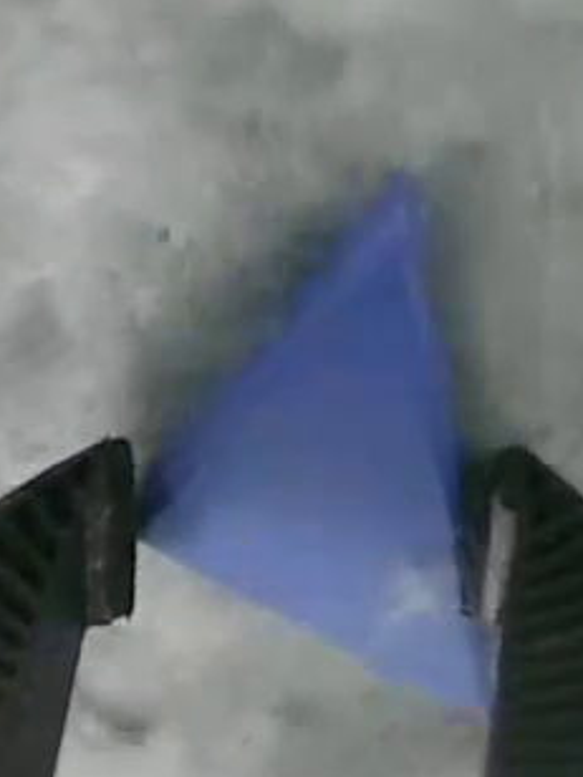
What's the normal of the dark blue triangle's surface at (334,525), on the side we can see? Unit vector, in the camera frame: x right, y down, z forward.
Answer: (-0.01, 0.57, -0.82)
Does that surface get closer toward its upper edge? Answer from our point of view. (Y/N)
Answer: Y
